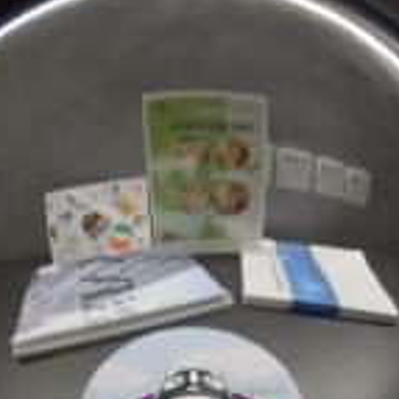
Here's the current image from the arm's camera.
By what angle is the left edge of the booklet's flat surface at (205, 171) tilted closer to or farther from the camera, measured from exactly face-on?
6 degrees closer to the camera
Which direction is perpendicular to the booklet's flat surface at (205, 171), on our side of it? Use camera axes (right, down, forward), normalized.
[0.08, 0.20, -0.98]
